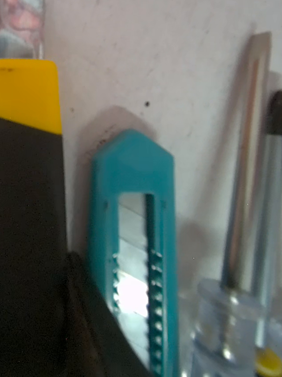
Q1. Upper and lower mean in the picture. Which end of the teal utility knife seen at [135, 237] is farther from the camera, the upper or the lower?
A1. Lower.

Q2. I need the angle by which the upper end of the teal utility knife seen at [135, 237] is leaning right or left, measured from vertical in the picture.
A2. 4 degrees left.

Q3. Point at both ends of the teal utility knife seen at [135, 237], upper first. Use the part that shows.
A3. [127, 129] and [145, 374]

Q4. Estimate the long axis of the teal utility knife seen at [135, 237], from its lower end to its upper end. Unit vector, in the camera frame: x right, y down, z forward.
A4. [-0.02, -0.94, -0.34]

